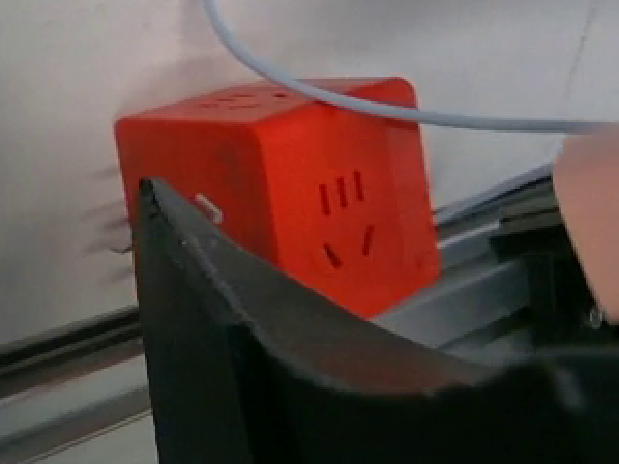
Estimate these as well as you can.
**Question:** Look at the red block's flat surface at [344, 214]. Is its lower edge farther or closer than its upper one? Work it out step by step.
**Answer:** Normal (right, down, forward): [0.74, 0.12, -0.66]
Result: farther

